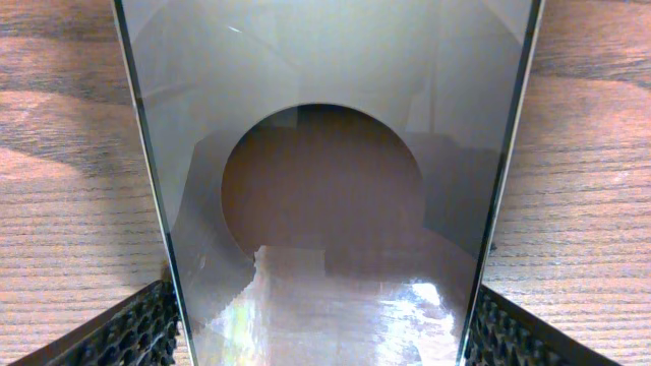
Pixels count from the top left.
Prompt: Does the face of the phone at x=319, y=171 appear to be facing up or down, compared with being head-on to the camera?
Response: down

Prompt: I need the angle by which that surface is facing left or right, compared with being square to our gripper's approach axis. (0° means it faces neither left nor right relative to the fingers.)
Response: 0 degrees

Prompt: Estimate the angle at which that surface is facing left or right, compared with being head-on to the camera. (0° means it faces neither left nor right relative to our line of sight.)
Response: 2 degrees left

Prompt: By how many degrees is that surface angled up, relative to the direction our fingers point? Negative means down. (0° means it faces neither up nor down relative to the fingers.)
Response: 4

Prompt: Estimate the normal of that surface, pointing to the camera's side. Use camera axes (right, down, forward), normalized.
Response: [-0.02, 0.38, -0.92]

